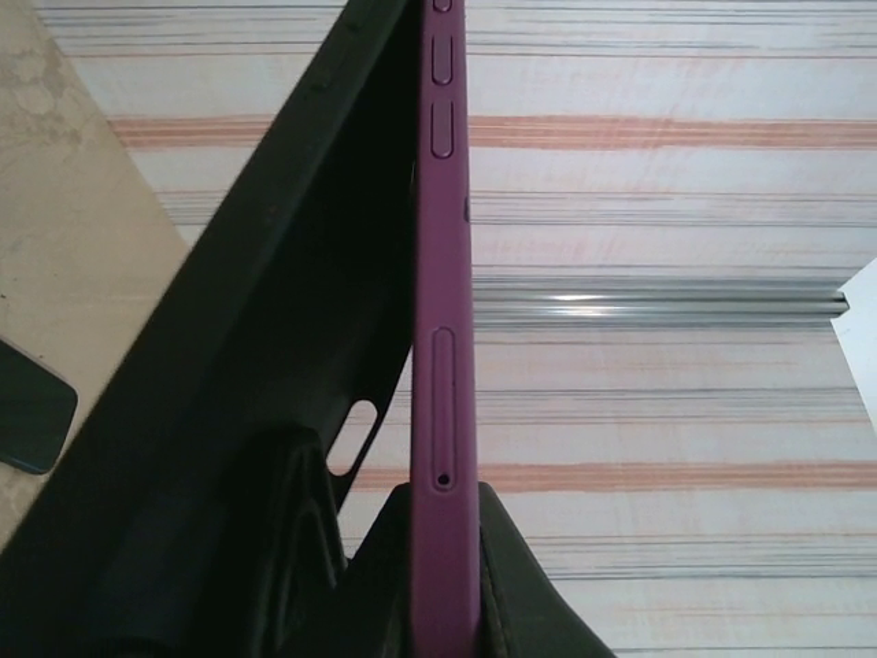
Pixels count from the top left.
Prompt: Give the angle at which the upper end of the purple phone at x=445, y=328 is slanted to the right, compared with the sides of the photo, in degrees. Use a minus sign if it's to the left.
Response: 0

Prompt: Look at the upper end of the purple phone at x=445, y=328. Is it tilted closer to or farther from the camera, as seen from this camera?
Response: Farther from the camera

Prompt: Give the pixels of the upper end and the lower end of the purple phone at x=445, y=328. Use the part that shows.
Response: x=444, y=0 and x=446, y=657

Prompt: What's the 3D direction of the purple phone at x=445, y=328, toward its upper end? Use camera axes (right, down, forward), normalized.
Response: x=0.00, y=-0.93, z=0.36

